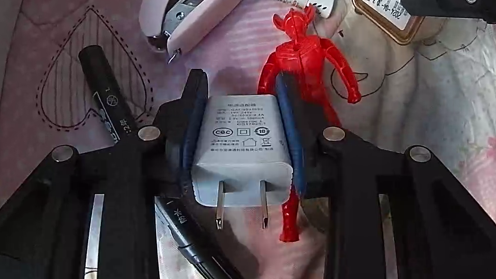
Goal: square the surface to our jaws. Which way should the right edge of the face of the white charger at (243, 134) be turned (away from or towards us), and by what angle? turn it 2 deg away from us
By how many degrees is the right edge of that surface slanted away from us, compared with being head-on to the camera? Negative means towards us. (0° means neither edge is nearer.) -3
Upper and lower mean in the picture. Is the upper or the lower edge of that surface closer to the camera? lower
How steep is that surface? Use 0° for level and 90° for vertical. 43 deg
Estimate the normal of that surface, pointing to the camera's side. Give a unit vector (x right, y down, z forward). (-0.02, -0.75, -0.66)
